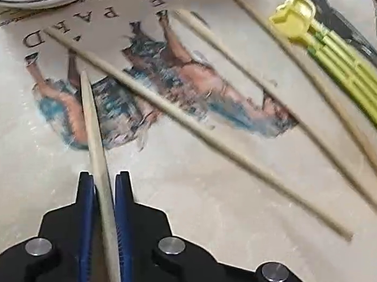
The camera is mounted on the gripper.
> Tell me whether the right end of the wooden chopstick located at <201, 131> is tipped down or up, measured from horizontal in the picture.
down
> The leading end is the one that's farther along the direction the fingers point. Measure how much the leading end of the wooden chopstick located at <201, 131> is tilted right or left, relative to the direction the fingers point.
47 degrees left
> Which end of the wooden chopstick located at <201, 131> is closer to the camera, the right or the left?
right
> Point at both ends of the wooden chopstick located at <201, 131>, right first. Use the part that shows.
<350, 238> and <44, 28>
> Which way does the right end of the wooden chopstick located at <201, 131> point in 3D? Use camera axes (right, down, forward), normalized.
[0.79, 0.56, -0.26]
